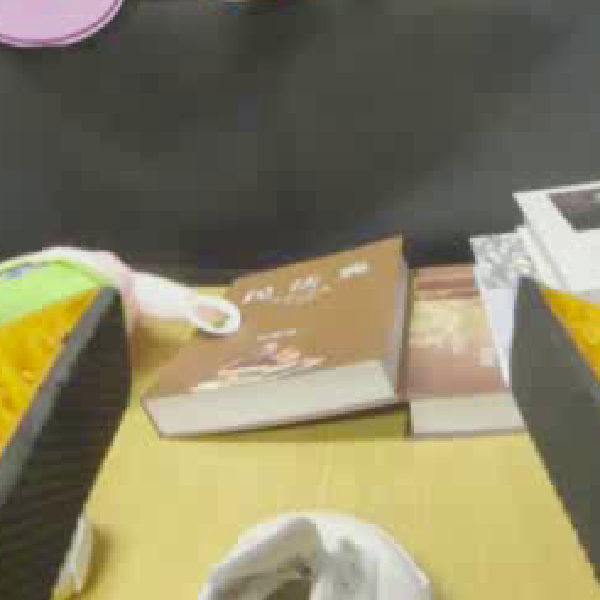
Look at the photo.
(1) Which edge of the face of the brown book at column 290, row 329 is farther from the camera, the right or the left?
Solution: Left
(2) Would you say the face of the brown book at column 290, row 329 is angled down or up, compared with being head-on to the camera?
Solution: Up
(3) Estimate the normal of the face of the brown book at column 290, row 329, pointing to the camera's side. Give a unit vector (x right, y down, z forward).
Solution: (-0.34, -0.87, -0.36)
